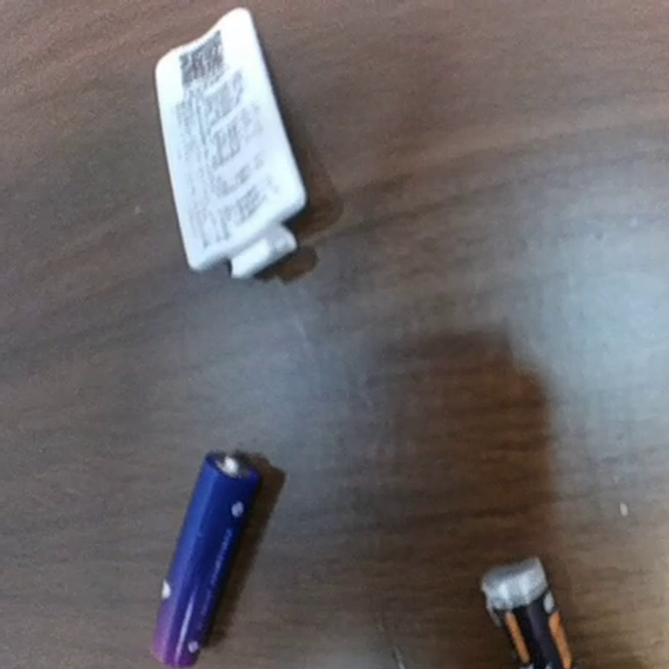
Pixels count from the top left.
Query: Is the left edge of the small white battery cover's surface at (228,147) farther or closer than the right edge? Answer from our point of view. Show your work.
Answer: Normal (right, down, forward): [-0.39, -0.20, -0.90]
Result: farther
